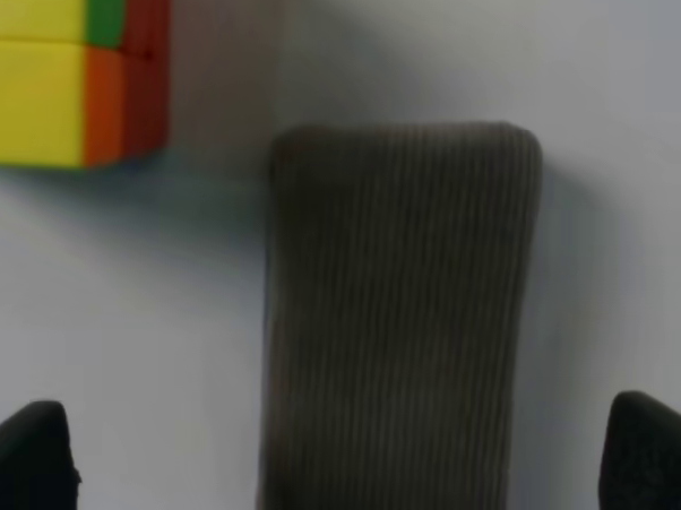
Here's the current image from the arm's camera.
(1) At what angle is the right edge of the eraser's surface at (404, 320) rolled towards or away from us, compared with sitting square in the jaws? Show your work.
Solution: Normal (right, down, forward): [0.04, 0.24, -0.97]
Line between the fingertips: [1.00, 0.00, 0.06]
Result: 1° towards
